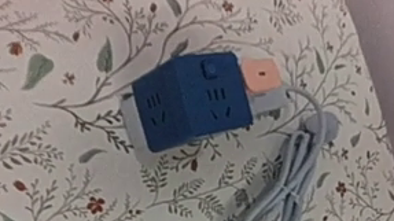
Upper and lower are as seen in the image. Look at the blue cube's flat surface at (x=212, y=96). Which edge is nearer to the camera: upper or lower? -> The lower edge.
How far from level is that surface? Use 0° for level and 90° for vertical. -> 2°.
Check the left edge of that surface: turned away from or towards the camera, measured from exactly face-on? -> Towards the camera.
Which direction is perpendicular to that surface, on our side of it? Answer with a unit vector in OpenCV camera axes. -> [0.57, -0.22, -0.79]
